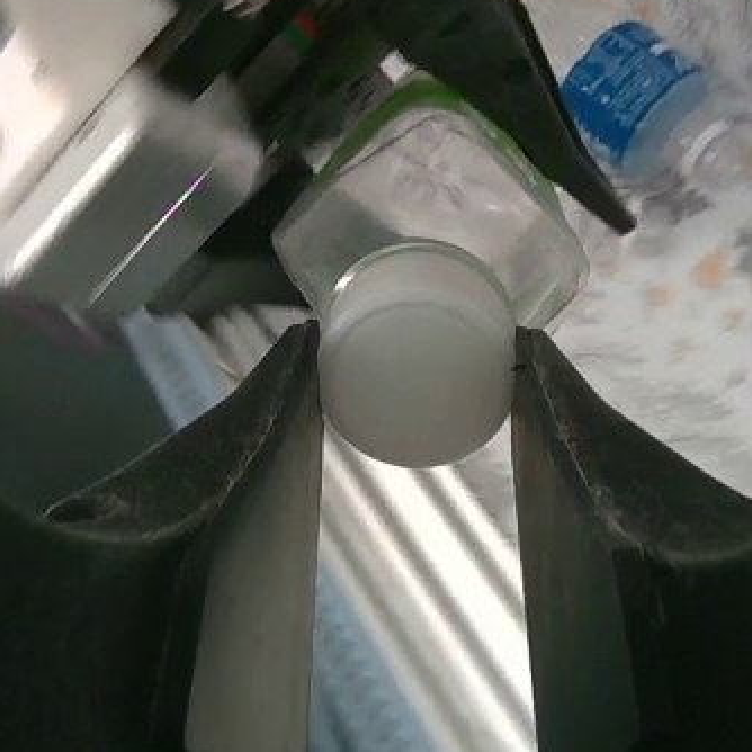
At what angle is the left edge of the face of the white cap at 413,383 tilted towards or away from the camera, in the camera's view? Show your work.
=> Normal (right, down, forward): x=0.04, y=0.38, z=-0.92
Result: 5° towards
